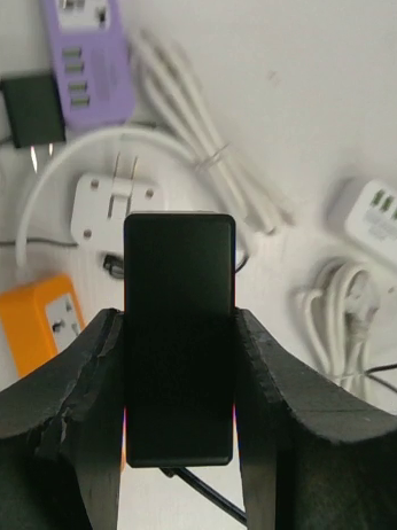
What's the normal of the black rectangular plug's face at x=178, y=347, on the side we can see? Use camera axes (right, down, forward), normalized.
[0.03, 0.10, -0.99]
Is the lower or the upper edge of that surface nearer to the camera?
the upper edge
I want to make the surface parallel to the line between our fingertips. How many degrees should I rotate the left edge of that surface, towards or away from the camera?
turn it away from the camera by 2°
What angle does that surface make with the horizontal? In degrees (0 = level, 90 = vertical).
12°
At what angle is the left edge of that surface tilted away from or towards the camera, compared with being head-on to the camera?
0°
